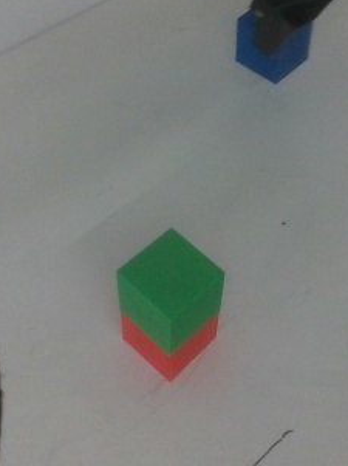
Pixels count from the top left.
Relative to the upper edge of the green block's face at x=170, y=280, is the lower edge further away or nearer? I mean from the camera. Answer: Nearer
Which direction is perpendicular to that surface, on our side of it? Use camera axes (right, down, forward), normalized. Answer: x=-0.03, y=-0.46, z=-0.89
